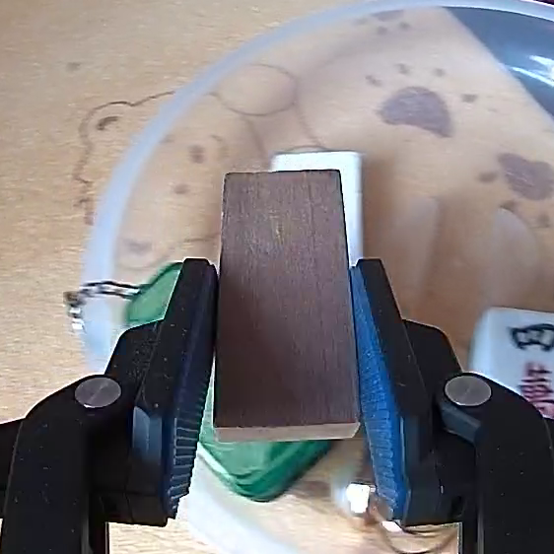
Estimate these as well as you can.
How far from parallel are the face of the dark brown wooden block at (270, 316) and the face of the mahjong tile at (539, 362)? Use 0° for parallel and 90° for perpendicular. 3°
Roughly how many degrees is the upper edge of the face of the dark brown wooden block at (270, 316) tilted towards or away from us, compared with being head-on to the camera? 26° away
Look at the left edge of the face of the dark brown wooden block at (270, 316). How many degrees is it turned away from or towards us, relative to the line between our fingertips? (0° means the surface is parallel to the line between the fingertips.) 1° towards
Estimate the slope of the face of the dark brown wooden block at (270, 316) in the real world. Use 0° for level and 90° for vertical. 8°
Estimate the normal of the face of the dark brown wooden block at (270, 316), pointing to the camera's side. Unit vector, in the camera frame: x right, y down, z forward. x=0.00, y=-0.49, z=-0.87
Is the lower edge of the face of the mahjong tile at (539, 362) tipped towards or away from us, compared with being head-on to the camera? Towards
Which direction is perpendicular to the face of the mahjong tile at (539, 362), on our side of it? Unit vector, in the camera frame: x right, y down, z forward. x=-0.04, y=-0.51, z=-0.86
